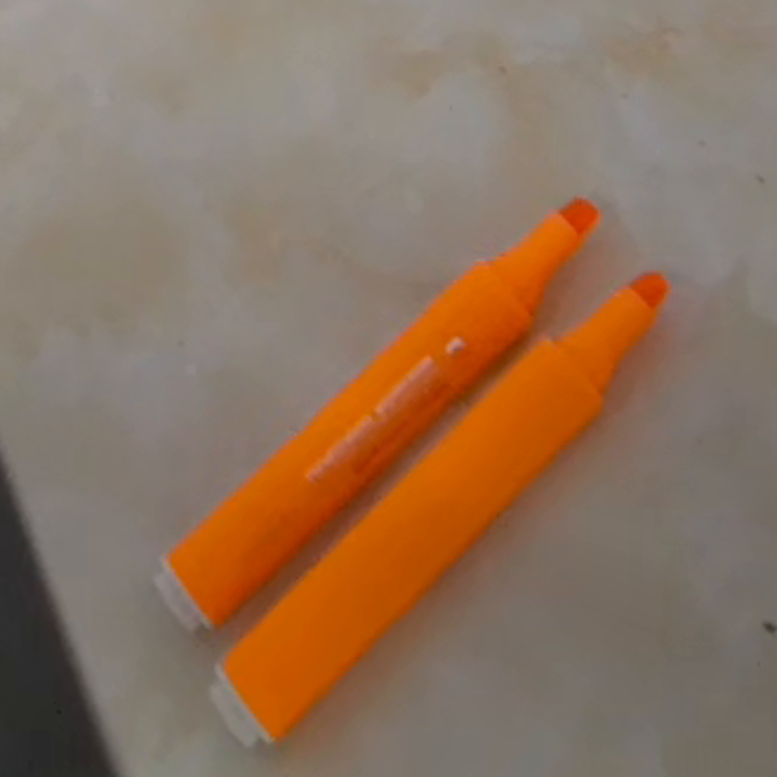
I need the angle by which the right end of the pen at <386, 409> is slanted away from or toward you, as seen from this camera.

away by 2 degrees

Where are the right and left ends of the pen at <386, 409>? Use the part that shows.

<594, 206> and <174, 614>

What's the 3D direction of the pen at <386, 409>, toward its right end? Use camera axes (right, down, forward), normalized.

[0.75, -0.66, 0.05]

